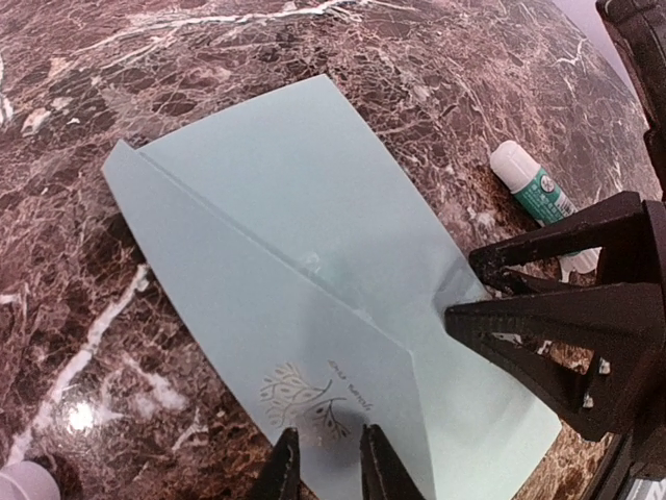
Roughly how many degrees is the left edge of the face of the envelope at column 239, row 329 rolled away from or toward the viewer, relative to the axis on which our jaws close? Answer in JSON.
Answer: {"direction": "toward", "degrees": 17}
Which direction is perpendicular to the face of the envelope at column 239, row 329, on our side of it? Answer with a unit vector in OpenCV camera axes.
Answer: x=0.30, y=-0.32, z=-0.90
